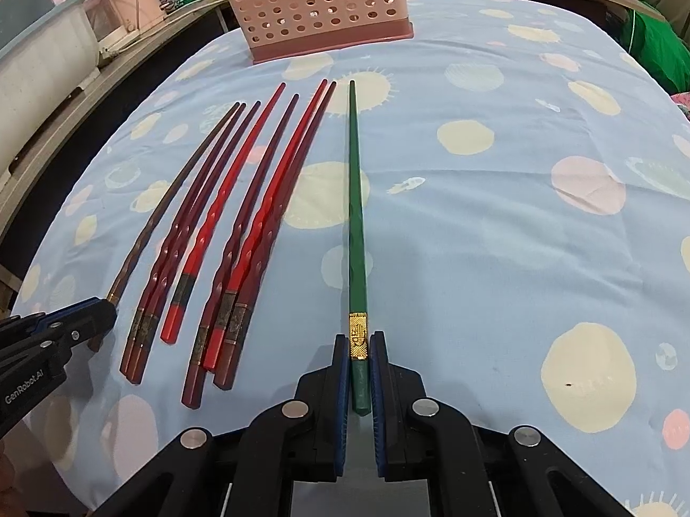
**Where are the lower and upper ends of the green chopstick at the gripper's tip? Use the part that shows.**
(361,416) and (352,80)

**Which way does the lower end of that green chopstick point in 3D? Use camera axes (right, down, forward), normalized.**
[0.00, 0.82, -0.57]

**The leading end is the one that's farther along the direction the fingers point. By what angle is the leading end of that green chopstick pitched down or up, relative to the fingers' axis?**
up by 42°

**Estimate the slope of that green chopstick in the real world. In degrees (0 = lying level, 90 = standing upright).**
2°

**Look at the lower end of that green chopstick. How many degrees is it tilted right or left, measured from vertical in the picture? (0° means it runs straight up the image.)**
right by 2°

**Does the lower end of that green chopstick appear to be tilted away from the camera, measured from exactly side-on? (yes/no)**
no

